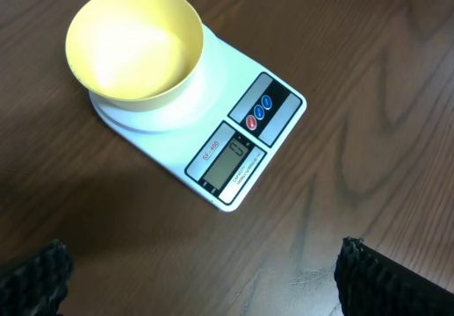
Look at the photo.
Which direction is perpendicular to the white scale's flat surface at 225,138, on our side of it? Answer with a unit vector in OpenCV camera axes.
[0.17, -0.24, -0.95]
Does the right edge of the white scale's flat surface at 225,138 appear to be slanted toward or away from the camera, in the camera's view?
Away
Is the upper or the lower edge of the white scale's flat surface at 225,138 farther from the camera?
Upper
